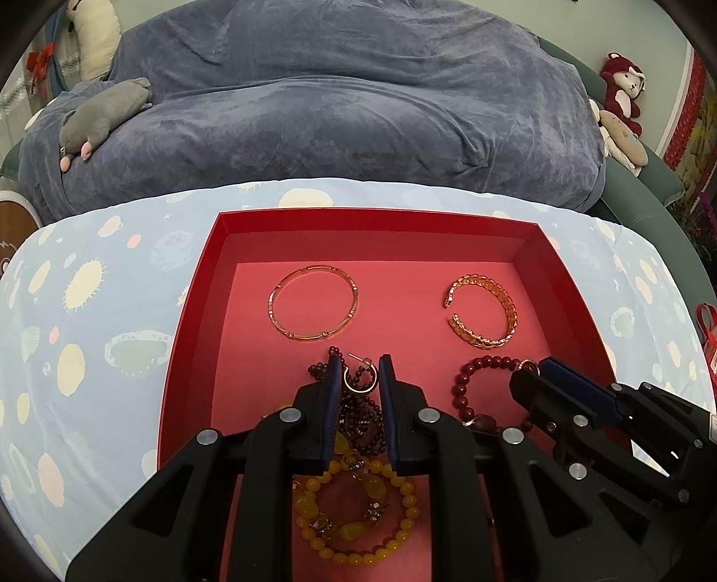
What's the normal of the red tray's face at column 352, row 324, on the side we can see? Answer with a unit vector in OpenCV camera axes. x=0.08, y=-0.58, z=-0.81
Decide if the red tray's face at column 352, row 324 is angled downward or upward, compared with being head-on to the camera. Upward.
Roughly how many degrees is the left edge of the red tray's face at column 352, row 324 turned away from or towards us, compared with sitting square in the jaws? Towards us by 4°.
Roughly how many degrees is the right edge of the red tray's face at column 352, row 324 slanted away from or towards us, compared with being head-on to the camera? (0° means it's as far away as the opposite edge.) Away from us by 4°.
